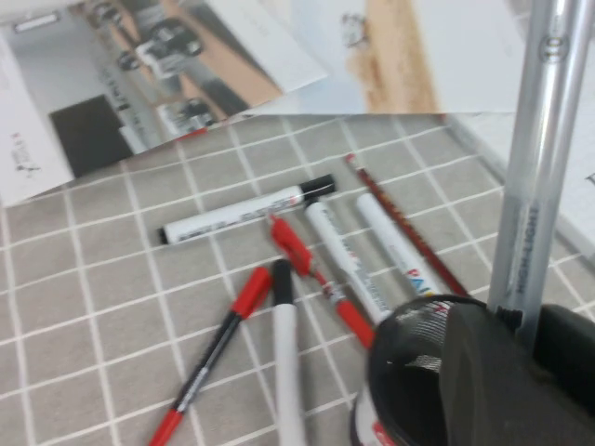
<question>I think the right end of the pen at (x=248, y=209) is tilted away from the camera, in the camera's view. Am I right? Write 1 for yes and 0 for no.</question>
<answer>1</answer>
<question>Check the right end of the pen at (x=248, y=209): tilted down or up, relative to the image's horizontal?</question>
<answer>Up.</answer>
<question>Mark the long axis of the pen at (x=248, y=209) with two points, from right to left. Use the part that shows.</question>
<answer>(x=334, y=181) and (x=160, y=238)</answer>
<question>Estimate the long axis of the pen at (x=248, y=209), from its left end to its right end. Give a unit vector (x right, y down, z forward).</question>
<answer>x=0.92, y=-0.31, z=0.25</answer>
